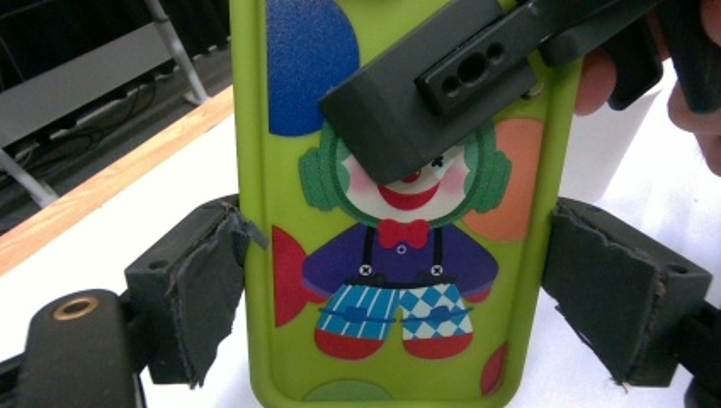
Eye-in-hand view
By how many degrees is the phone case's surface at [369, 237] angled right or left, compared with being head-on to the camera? 2° right.
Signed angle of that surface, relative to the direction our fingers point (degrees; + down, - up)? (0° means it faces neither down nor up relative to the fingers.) 0
